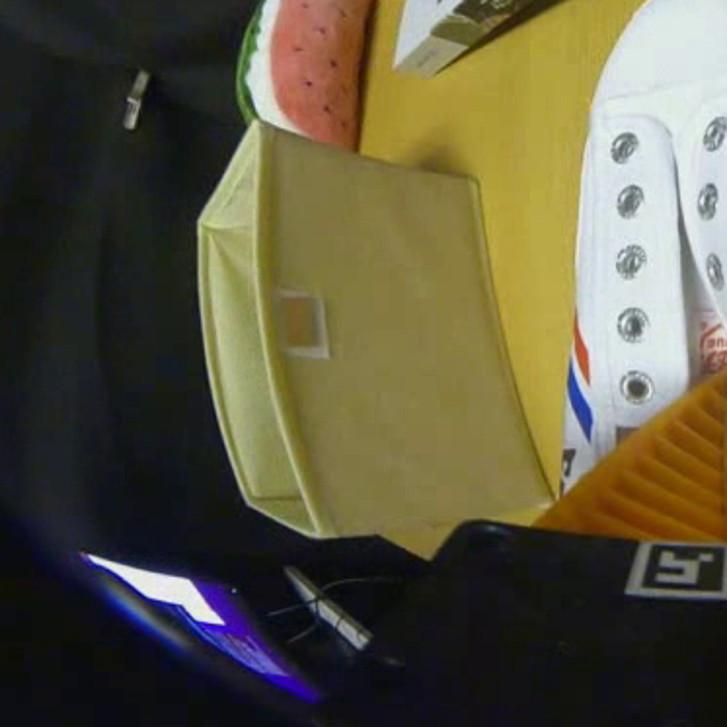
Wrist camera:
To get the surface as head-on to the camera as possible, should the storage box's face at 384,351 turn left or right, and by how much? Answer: Turn it left by 28°.
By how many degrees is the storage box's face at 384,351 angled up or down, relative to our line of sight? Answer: Up by 10°.
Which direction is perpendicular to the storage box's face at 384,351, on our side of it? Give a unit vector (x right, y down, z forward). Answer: (0.43, -0.14, -0.89)
